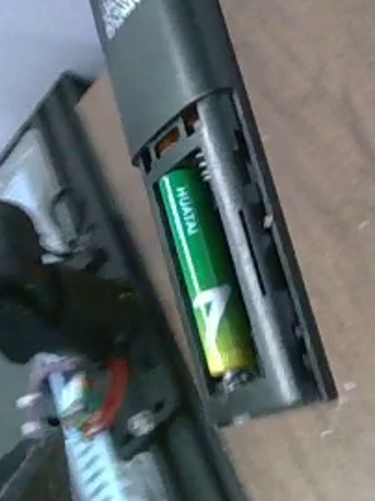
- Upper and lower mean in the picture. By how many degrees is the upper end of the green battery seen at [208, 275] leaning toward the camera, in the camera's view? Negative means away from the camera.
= -12
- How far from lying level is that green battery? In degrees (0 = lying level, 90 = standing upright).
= 17°
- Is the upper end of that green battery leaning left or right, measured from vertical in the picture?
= Left
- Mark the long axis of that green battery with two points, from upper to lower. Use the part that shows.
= [176, 169] and [240, 383]
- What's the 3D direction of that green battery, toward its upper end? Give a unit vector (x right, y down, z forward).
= x=-0.27, y=-0.93, z=0.25
